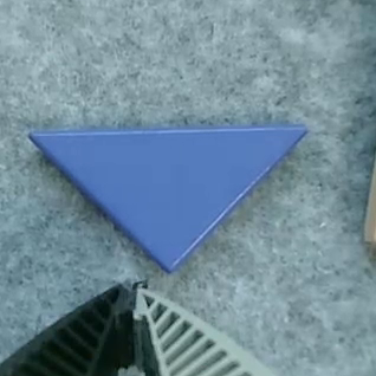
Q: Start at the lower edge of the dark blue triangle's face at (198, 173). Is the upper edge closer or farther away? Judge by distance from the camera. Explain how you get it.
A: Normal (right, down, forward): (0.11, -0.19, -0.98)
Result: farther away
